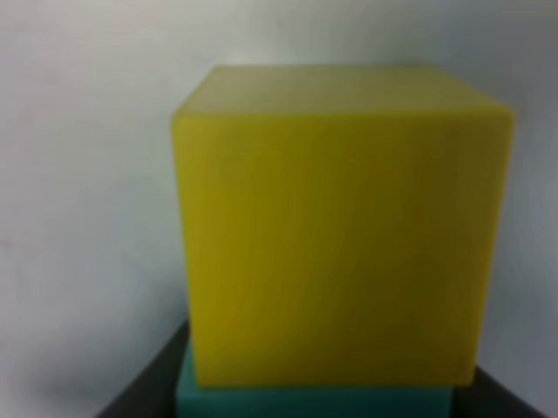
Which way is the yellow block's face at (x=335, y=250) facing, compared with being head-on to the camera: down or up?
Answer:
down
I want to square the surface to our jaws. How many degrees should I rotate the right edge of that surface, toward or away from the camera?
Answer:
0 degrees
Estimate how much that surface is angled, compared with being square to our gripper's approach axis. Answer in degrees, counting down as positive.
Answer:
1
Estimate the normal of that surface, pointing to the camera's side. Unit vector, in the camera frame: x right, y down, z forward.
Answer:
x=0.00, y=0.40, z=-0.92
